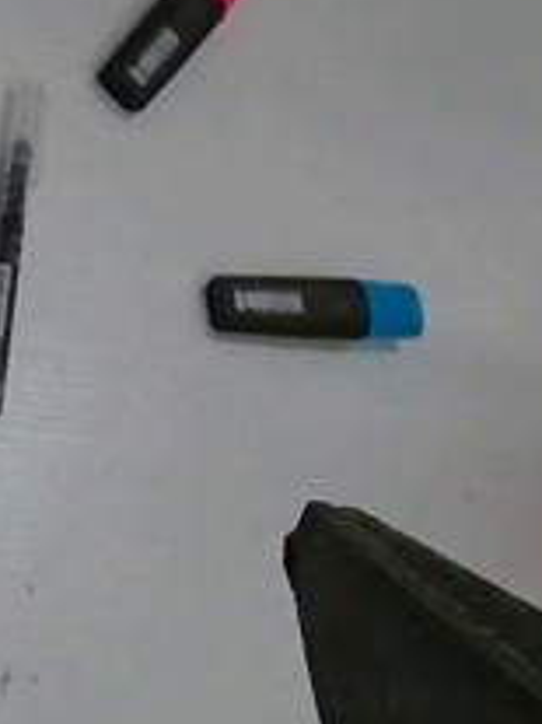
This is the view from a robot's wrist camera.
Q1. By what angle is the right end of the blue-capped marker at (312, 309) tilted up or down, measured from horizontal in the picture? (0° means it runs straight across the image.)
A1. down by 3°

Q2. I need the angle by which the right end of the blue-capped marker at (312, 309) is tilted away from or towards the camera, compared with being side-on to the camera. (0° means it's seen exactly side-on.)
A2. away from the camera by 38°

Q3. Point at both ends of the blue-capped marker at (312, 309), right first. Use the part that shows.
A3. (425, 314) and (203, 303)

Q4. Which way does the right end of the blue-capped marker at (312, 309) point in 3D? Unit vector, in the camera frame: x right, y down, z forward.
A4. x=0.81, y=0.03, z=0.59

